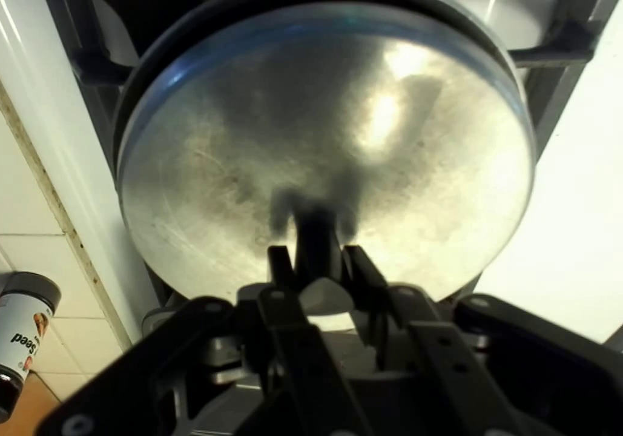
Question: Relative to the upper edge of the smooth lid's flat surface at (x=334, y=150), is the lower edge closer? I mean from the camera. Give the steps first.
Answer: Normal (right, down, forward): (0.03, 0.68, -0.73)
Result: No.

